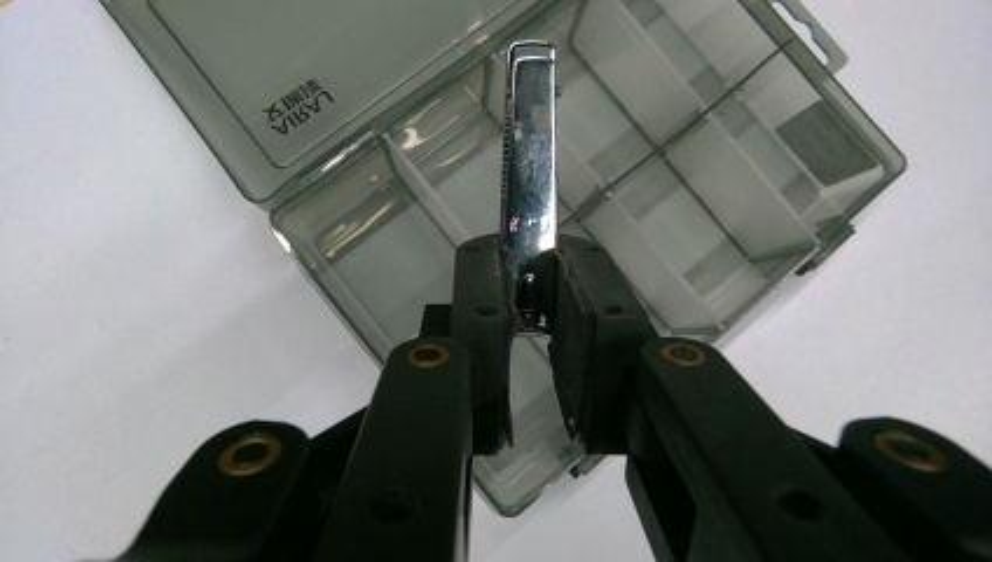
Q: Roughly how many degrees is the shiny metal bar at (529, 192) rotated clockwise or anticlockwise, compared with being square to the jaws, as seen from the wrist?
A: 0°
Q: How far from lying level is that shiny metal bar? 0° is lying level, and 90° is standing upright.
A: 7°
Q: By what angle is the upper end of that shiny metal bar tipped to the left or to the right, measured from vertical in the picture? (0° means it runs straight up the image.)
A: 0°
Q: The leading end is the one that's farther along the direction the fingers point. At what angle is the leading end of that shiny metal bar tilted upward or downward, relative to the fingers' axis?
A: upward by 73°
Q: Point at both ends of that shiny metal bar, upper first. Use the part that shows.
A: (530, 40) and (528, 331)
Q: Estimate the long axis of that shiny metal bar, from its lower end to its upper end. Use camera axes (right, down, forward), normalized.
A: (0.01, -1.00, -0.01)
